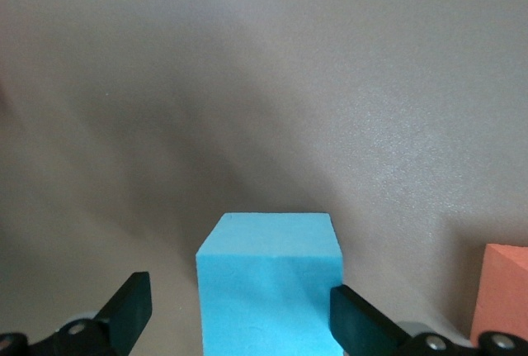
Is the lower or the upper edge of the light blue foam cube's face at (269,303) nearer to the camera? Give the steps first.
Normal (right, down, forward): [-0.08, 0.15, -0.98]
Result: upper

